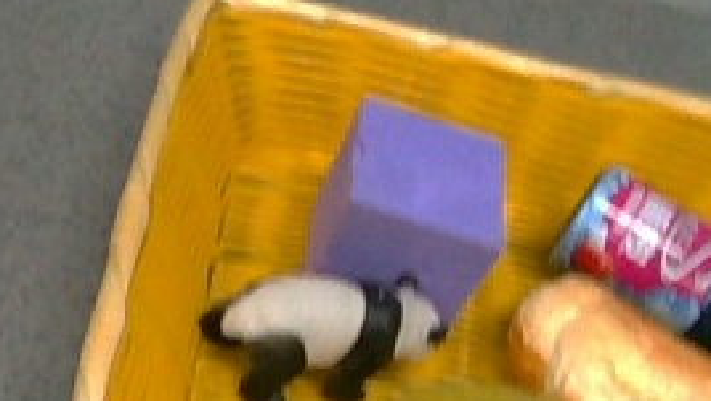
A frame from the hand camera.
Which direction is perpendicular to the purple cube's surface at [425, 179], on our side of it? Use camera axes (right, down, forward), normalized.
x=0.34, y=-0.65, z=-0.68
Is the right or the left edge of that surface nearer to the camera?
Left.
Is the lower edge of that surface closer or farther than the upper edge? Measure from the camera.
Closer.
